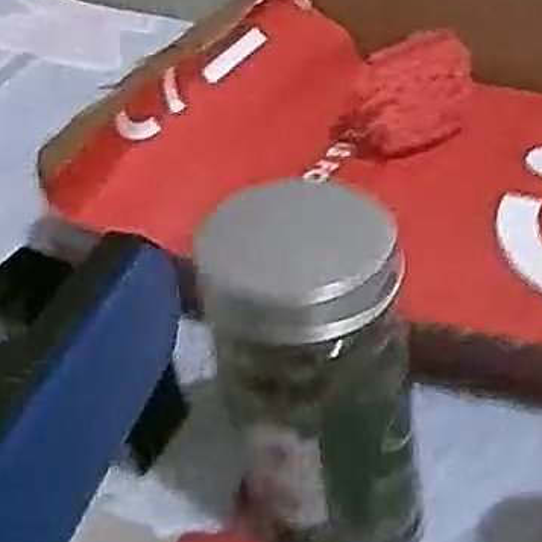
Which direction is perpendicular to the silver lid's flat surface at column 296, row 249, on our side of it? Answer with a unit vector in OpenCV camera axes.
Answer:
x=-0.12, y=-0.79, z=-0.61
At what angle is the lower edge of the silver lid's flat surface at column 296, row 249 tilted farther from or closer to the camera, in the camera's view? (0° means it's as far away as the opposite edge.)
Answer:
54 degrees closer
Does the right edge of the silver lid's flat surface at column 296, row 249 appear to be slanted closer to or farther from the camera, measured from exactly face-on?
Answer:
Closer
